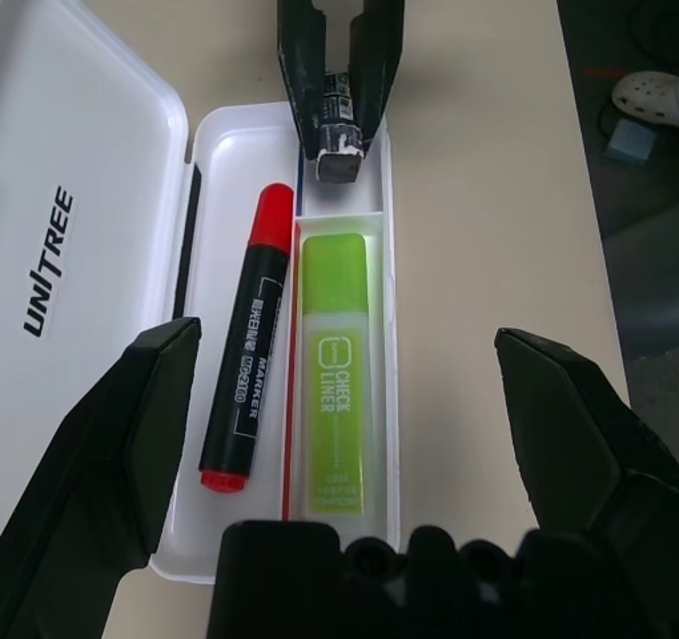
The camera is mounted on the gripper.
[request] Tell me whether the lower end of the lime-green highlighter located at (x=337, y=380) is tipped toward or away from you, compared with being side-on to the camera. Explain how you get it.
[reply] Ends: lower (x=339, y=535); upper (x=335, y=234)
Axis, upper to lower (right, down, forward): [0.01, 0.93, -0.36]
Result: toward
